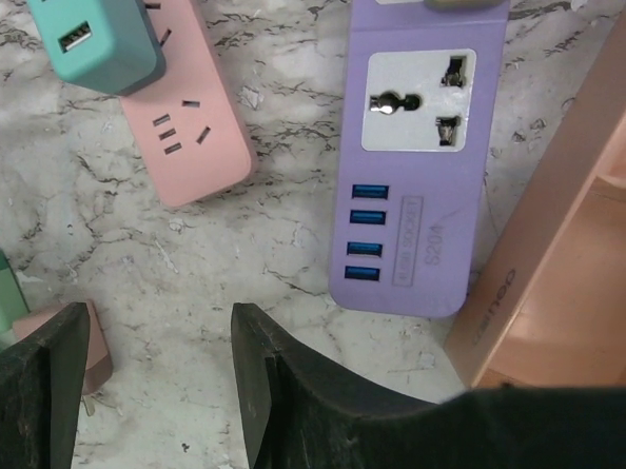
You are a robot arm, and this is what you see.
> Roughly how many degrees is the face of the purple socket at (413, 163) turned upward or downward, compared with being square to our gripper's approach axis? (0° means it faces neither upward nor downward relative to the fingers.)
Up by 39 degrees
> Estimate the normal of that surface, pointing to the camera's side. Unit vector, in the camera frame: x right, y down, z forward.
[-0.06, 0.15, -0.99]
